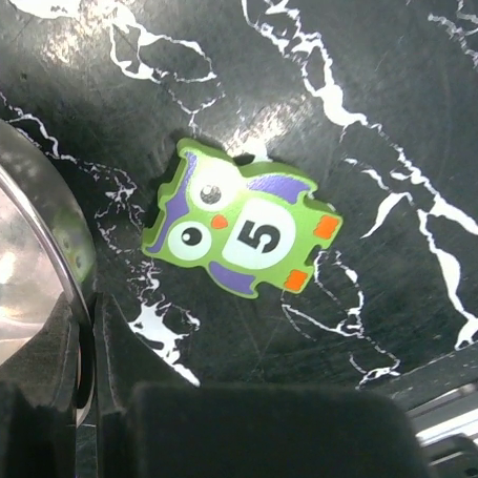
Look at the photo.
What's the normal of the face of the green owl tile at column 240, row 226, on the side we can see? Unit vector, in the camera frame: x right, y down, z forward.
[0.16, 0.38, -0.91]

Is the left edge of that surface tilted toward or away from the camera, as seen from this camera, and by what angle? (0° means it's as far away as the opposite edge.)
10 degrees toward

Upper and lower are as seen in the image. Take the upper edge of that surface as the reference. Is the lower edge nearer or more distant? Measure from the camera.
More distant

